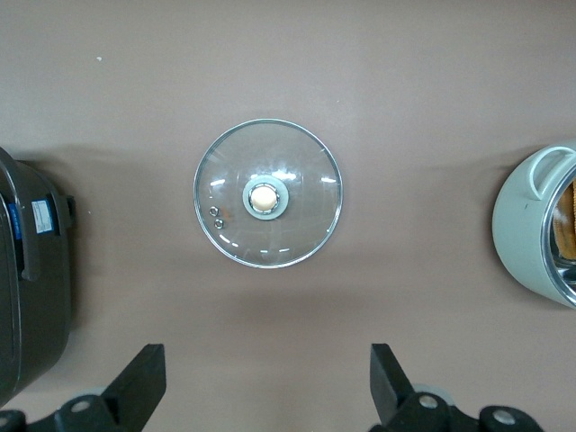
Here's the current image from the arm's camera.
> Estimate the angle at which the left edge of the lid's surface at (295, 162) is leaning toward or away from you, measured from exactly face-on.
0 degrees
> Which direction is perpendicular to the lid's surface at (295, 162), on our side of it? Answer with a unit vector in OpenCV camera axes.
(-0.03, 0.11, -0.99)
